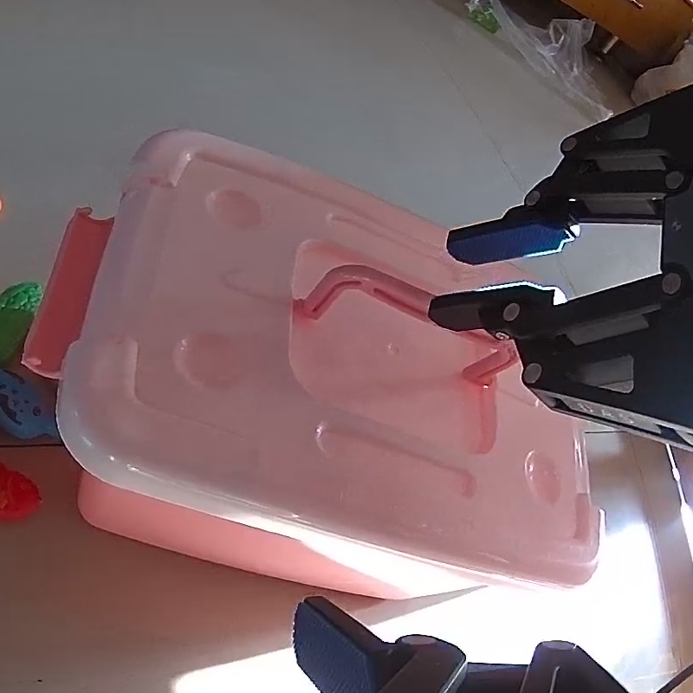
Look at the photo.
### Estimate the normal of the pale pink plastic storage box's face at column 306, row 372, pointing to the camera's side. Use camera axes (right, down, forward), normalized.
x=0.49, y=-0.49, z=-0.72

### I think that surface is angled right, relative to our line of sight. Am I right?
yes

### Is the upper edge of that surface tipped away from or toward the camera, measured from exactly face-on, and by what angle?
31° away from the camera

